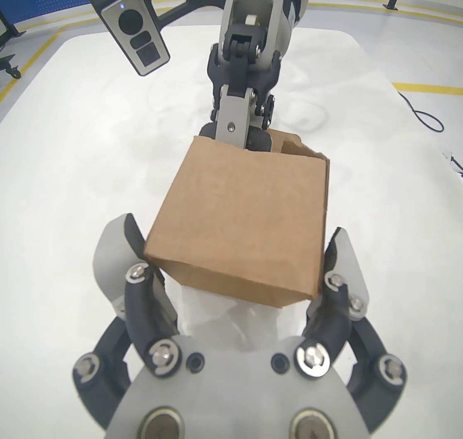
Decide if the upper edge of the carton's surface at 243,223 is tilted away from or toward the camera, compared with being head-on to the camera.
Away.
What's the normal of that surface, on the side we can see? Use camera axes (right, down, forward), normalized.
[-0.01, -0.49, -0.87]
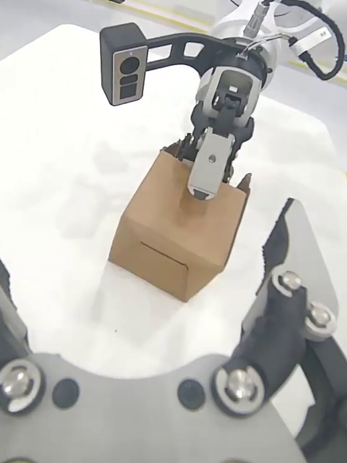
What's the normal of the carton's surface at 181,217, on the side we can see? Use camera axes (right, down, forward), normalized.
[0.27, -0.49, -0.83]
